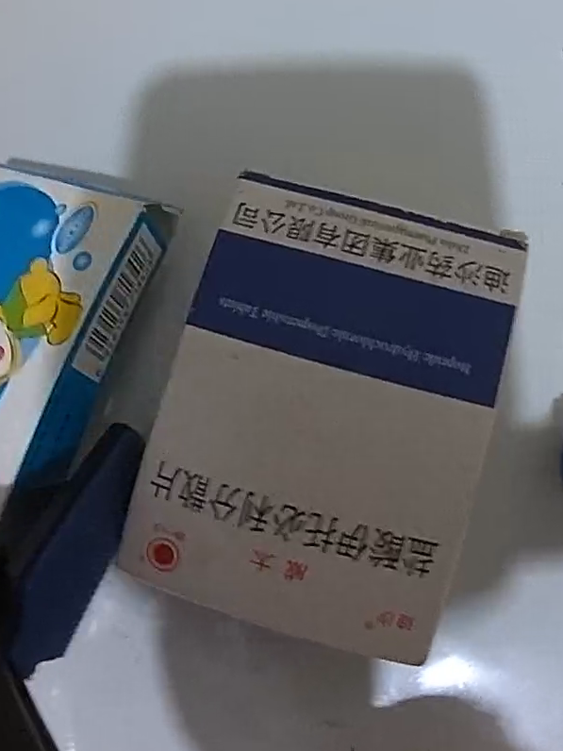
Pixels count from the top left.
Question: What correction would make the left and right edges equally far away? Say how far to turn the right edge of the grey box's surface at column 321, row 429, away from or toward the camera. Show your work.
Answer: Normal (right, down, forward): [-0.13, -0.15, -0.98]
Result: turn it away from the camera by 4°

